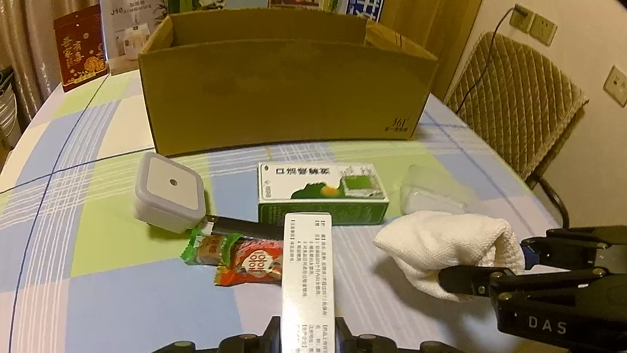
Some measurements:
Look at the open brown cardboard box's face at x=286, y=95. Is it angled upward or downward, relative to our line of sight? downward
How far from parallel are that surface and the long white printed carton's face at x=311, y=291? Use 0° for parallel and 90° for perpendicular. 84°
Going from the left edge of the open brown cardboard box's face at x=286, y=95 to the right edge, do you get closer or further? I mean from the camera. further
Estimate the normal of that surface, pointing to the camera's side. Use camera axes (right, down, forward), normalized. [0.28, 0.67, -0.68]
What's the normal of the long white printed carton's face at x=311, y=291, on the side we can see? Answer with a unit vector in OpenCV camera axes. [0.04, -0.64, -0.77]
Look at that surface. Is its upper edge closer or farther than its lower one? farther
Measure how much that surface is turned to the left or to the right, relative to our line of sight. to the right by 2°
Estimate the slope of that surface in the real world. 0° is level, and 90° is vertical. 11°
